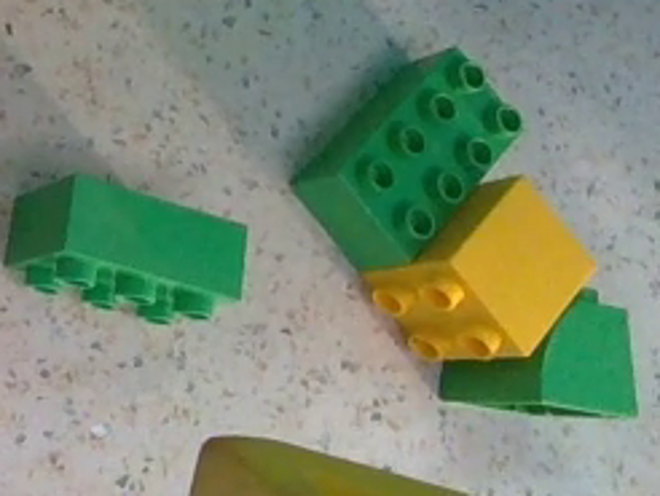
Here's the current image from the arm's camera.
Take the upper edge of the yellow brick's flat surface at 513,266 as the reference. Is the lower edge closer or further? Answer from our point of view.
closer
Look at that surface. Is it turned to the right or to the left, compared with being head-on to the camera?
right
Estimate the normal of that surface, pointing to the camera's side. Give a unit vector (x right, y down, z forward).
[0.64, -0.17, -0.75]
